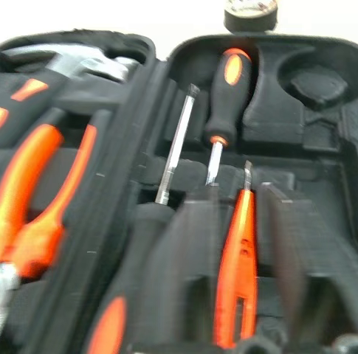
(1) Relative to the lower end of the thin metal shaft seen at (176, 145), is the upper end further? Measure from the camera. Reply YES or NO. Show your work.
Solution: Ends: upper (194, 85); lower (159, 203)
Axis, lower to upper (right, down, forward): x=0.21, y=-0.80, z=0.57
Result: YES
